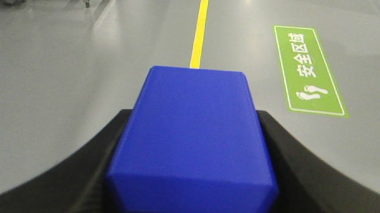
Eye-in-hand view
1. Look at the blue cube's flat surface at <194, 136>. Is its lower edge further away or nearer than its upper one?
Nearer.
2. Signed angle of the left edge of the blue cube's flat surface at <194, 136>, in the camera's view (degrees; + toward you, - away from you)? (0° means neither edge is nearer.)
5
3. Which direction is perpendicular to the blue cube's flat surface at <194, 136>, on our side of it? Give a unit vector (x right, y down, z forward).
x=0.05, y=-0.80, z=-0.60
